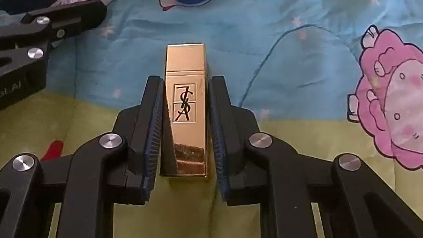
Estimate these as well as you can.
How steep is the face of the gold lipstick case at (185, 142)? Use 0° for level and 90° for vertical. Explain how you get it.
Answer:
Normal (right, down, forward): (-0.04, -0.22, -0.97)
Up: (-0.10, -0.31, -0.94)
Result: 7°.
